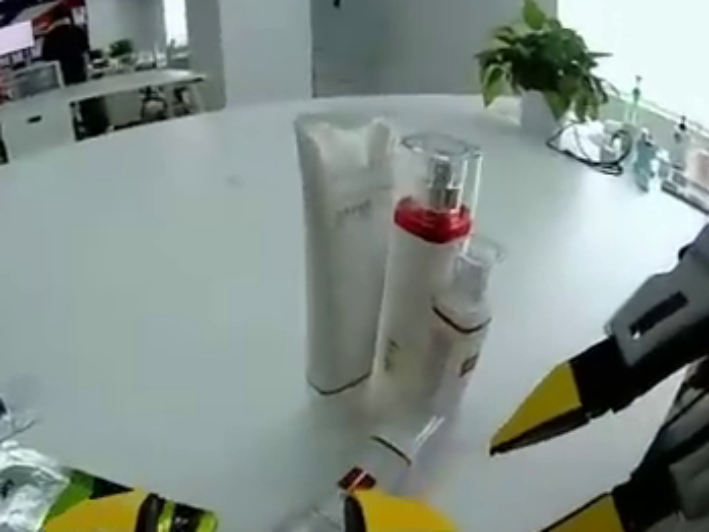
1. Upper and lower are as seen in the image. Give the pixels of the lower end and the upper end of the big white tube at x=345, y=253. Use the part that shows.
x=336, y=392 and x=348, y=114
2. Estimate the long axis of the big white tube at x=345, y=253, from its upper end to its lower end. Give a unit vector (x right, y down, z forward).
[-0.05, 0.88, 0.48]
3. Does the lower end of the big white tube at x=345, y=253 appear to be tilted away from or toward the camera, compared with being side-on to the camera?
away
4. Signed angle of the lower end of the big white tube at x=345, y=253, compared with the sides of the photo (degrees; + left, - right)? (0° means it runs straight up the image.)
2
